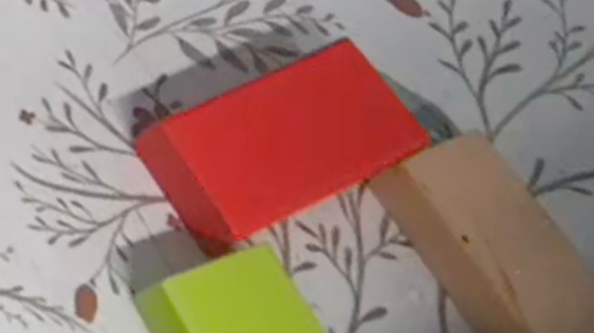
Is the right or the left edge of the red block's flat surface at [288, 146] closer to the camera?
Left.

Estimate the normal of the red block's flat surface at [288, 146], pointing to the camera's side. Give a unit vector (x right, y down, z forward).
x=0.50, y=-0.34, z=-0.80

